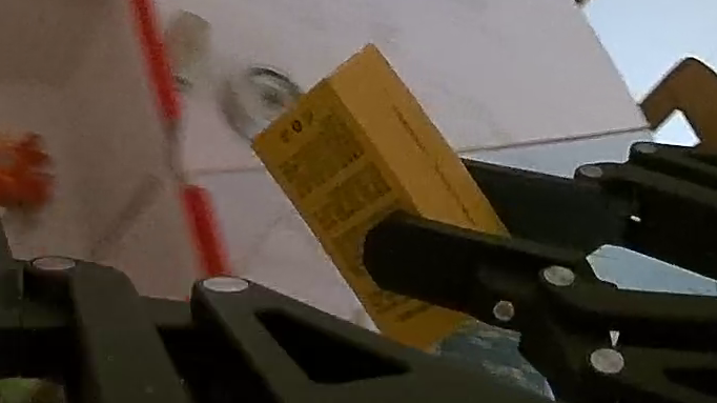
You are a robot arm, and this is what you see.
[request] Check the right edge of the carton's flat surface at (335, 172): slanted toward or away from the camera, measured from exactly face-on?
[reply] Toward.
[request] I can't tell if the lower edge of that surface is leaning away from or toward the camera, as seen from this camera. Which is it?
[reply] Away.
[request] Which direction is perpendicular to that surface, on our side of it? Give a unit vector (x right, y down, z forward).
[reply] x=-0.43, y=0.33, z=-0.84
